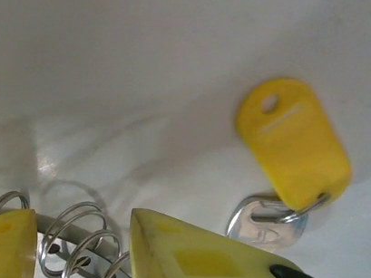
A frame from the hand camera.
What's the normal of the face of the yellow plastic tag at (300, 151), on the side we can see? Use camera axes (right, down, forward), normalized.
x=0.31, y=0.49, z=-0.81
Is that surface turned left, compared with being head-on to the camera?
no
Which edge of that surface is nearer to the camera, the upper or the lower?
the upper edge
